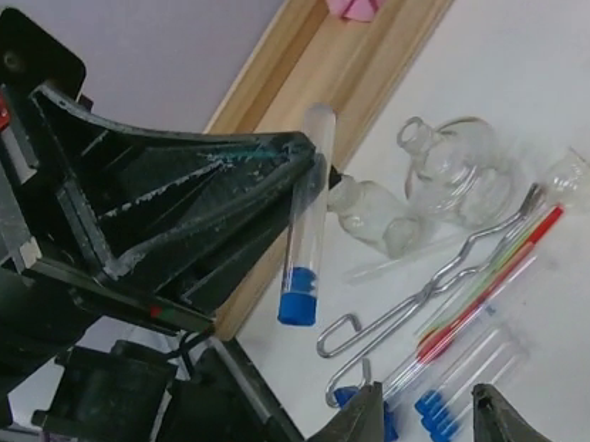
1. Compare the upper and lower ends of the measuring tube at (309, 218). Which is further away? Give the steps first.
Ends: upper (327, 105); lower (292, 325)
Axis, lower to upper (right, down, forward): x=0.17, y=-0.91, z=0.38
Result: upper
